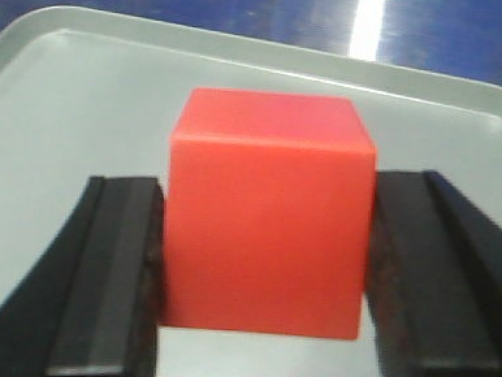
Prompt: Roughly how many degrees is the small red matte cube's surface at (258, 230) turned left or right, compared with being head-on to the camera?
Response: right by 2°

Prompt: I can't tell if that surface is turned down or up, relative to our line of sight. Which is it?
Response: down

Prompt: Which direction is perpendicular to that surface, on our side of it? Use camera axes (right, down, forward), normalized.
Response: x=0.03, y=0.44, z=-0.90

